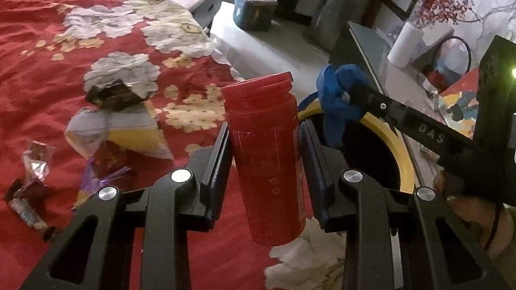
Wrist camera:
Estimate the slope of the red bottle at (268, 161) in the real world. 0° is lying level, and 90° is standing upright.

50 degrees

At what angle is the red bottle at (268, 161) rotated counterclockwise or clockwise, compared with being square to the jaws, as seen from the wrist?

counterclockwise by 8 degrees

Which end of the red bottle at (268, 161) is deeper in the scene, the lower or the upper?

lower

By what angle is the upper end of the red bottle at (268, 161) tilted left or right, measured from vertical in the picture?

left by 8 degrees

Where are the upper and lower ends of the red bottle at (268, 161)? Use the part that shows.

(256, 76) and (280, 244)

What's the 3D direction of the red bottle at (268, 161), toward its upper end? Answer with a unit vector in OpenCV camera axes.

(-0.13, -0.94, -0.32)

